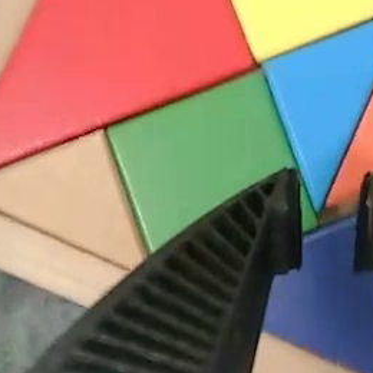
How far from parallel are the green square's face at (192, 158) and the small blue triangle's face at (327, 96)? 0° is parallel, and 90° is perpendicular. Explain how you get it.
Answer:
Normal (right, down, forward): (-0.22, 0.05, -0.97)
Other normal: (-0.19, 0.07, -0.98)
Result: 2 degrees
